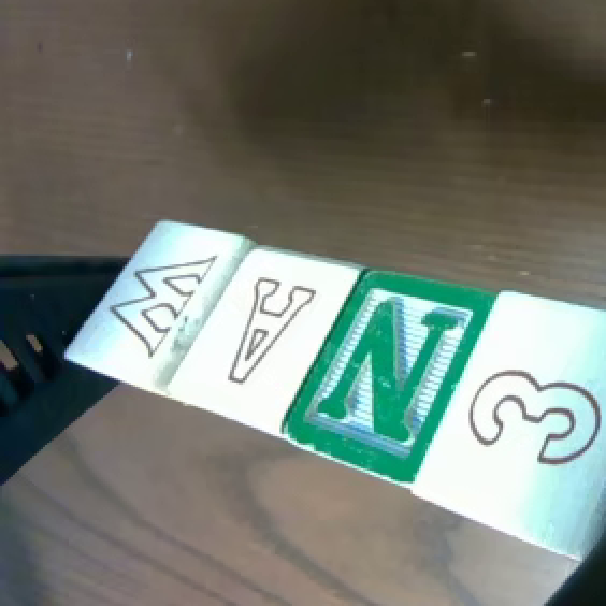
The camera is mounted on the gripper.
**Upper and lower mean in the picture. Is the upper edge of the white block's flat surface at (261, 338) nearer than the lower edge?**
Nope

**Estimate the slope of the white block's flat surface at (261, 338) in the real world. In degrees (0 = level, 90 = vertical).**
30 degrees

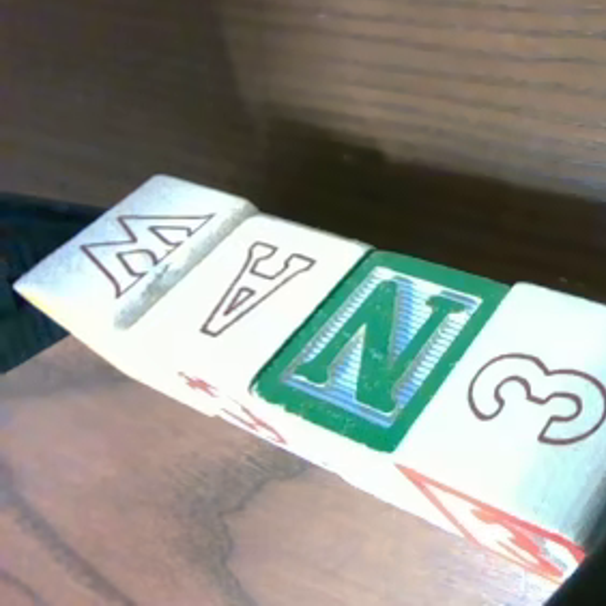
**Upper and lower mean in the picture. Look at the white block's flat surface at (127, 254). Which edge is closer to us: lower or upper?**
The lower edge

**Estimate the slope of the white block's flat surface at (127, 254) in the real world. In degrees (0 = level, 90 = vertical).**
42 degrees

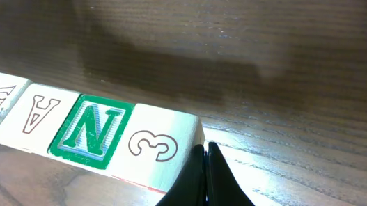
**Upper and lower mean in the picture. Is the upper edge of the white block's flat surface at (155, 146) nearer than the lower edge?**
Nope

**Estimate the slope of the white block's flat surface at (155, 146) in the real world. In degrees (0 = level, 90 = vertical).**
31 degrees

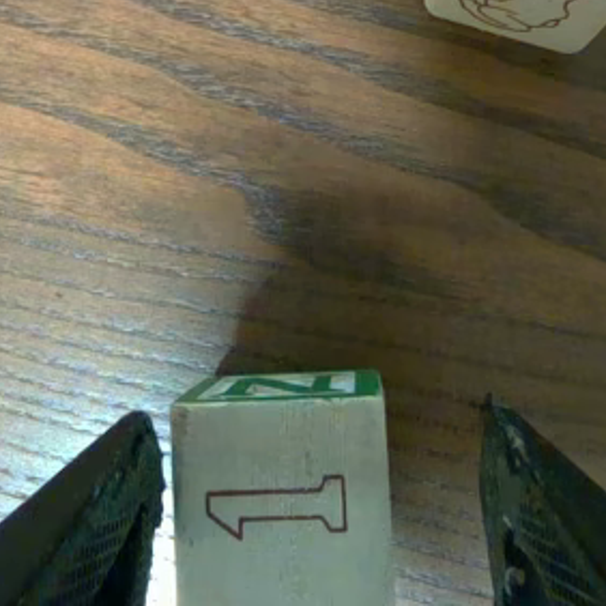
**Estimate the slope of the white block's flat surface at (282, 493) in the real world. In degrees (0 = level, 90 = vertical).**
4 degrees

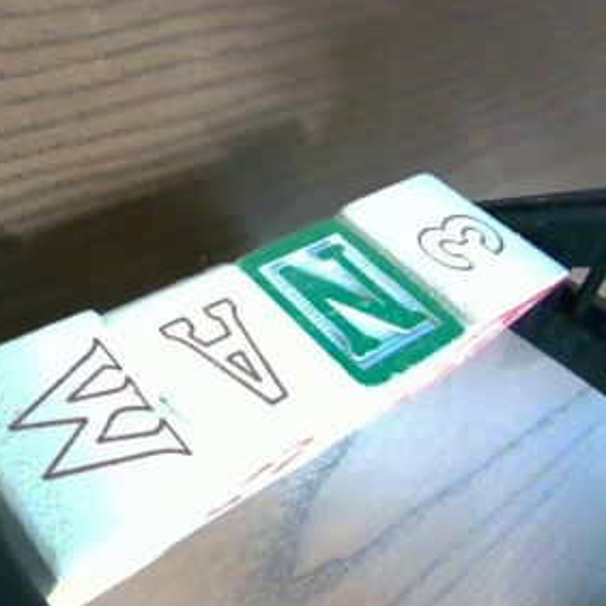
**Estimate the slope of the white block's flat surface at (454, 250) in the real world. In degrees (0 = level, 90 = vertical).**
37 degrees

